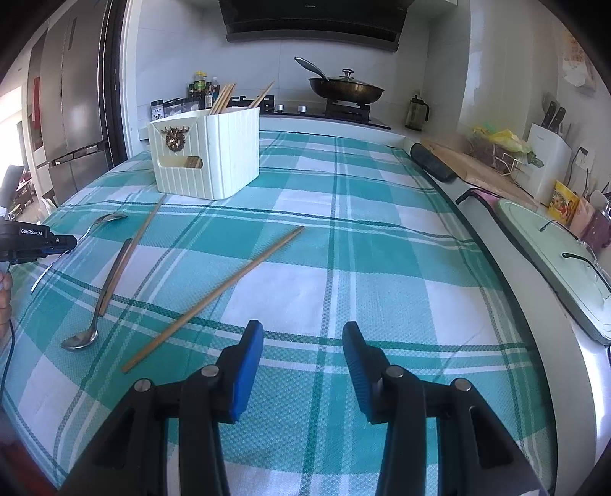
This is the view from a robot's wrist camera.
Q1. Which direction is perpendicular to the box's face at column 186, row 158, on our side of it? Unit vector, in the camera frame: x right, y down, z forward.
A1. [-0.27, 0.59, -0.76]

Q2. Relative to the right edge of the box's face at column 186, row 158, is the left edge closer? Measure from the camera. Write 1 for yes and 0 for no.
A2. 0

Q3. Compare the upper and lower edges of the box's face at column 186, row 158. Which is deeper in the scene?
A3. lower

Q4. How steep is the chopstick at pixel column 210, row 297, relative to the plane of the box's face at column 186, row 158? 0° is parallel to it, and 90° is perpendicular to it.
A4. 72 degrees

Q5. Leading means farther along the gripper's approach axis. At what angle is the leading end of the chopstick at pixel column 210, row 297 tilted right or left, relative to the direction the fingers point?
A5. 37 degrees right

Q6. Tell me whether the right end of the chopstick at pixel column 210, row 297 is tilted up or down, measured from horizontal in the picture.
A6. up

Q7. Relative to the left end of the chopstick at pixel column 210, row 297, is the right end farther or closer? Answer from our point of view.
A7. farther

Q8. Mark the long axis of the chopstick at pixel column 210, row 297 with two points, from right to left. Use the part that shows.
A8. column 303, row 226 and column 122, row 371

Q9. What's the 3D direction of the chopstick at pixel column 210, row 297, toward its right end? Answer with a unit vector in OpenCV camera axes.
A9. [0.56, -0.47, 0.68]

